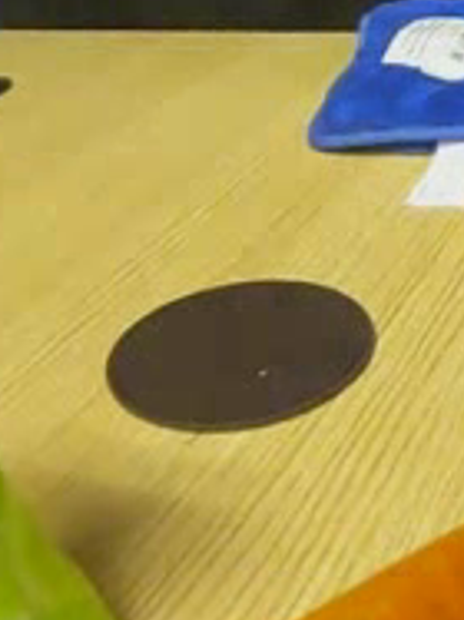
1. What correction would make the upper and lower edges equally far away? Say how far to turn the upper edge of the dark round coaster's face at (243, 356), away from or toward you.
Turn it 57° toward me.
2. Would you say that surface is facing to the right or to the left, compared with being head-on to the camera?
To the left.
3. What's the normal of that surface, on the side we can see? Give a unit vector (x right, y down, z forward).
[-0.24, -0.84, -0.49]
